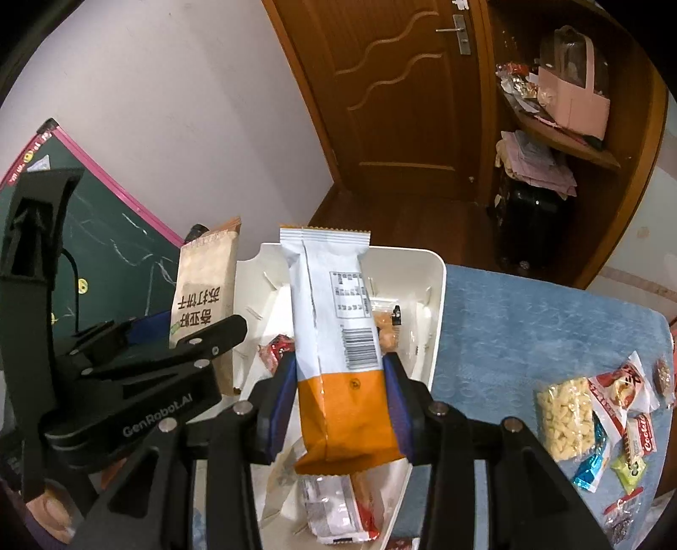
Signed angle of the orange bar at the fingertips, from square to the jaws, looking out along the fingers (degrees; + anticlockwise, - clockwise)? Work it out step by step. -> Ends: upper (x=321, y=222); lower (x=349, y=474)
Axis, lower to upper (right, down, forward): [-0.11, -0.84, 0.54]
Fingers: [0.00, -0.20, 0.98]
Result: 9
